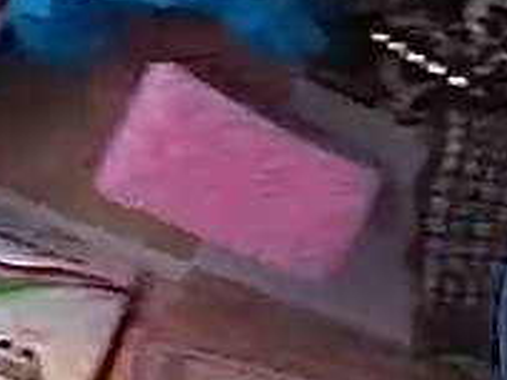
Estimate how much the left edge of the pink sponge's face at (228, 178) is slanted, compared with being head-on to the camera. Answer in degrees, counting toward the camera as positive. 0
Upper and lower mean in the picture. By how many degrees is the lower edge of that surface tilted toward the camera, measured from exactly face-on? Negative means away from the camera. -7
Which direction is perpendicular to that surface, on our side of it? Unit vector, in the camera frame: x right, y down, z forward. (0.02, 0.13, -0.99)
